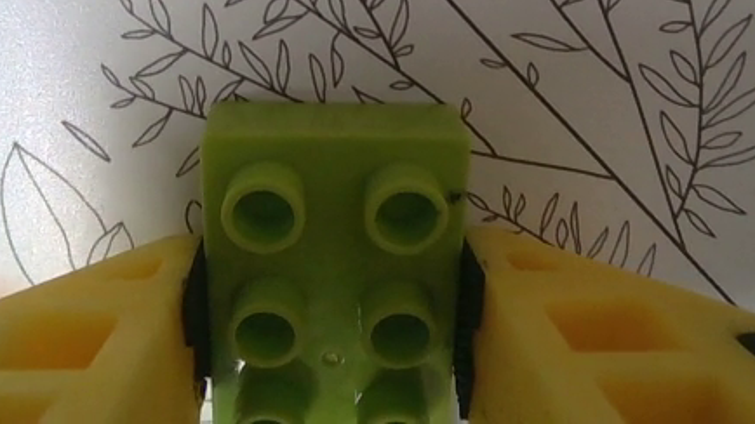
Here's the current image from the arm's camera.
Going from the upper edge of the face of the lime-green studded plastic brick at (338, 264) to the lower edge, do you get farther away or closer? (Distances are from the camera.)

Farther away

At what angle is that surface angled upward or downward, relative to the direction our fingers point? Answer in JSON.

{"direction": "up", "degrees": 14}

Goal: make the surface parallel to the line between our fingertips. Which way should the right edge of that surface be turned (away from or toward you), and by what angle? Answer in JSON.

{"turn": "away", "degrees": 2}

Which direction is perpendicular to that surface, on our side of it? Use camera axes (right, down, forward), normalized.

(0.04, 0.47, -0.88)

